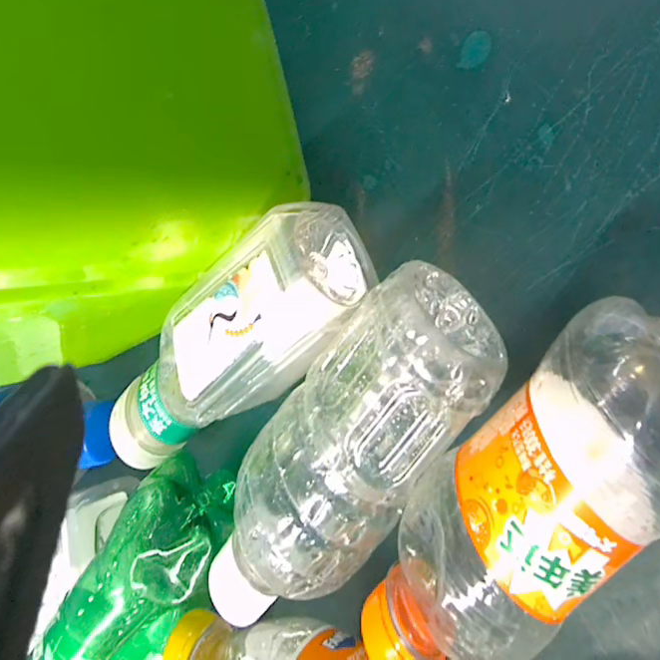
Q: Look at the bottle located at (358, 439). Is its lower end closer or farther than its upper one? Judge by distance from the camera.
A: Farther.
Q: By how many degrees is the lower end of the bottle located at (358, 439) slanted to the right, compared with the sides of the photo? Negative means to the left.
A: -35
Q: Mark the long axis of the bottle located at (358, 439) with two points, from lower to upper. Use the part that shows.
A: (227, 624) and (465, 289)
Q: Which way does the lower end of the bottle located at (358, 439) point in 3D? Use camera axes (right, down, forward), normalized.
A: x=-0.55, y=0.69, z=0.46
